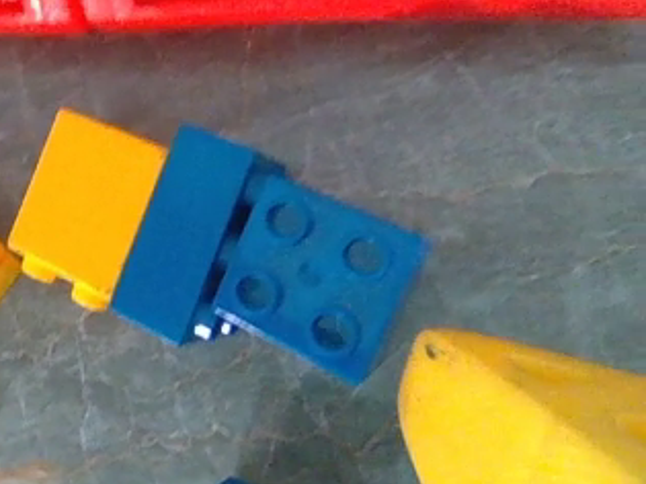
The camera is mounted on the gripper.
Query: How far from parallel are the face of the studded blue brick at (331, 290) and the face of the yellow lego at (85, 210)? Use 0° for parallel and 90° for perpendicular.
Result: 1 degree.
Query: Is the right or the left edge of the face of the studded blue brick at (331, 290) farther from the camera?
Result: The left edge.
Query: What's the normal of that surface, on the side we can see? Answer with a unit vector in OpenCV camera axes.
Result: [-0.15, -0.02, -0.99]
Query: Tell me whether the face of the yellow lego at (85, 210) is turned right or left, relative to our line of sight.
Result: Left.
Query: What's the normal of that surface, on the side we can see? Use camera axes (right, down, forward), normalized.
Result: [-0.16, -0.01, -0.99]
